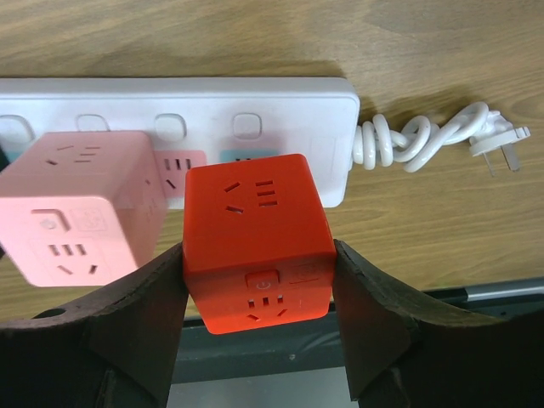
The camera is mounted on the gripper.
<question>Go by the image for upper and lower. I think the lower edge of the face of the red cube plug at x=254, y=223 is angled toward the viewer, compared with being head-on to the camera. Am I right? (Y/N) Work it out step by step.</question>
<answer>Normal (right, down, forward): [-0.04, -0.66, -0.75]
Result: Y</answer>
